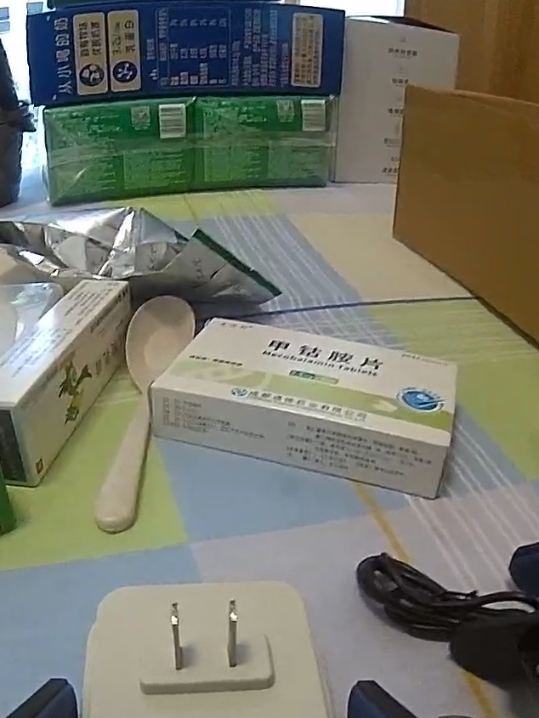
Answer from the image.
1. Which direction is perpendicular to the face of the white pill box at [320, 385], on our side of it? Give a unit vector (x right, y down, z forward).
(0.04, -0.88, -0.48)
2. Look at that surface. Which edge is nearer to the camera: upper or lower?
the lower edge
